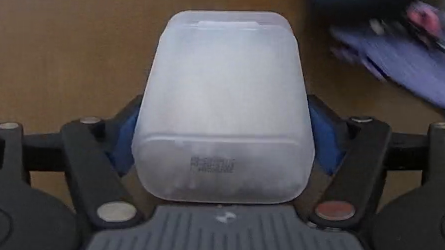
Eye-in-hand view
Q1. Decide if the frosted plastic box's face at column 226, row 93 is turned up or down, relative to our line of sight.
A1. Up.

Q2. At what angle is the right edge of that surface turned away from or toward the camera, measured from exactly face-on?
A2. Toward by 1 degree.

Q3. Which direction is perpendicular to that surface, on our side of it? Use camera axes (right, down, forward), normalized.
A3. (-0.02, -0.59, -0.81)

